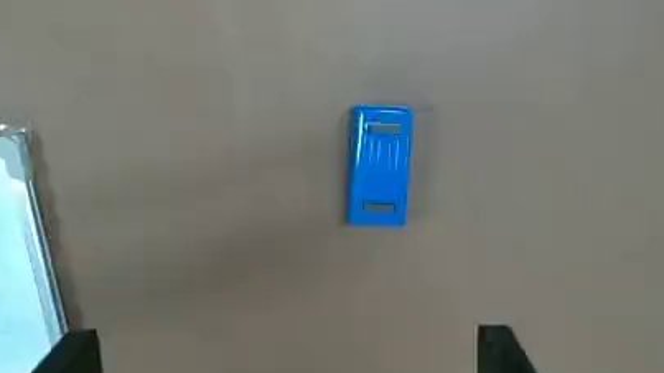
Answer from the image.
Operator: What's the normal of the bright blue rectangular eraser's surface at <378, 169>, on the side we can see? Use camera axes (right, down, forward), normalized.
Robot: x=0.01, y=0.22, z=-0.97
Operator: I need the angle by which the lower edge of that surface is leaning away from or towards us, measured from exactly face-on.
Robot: away from us by 11°
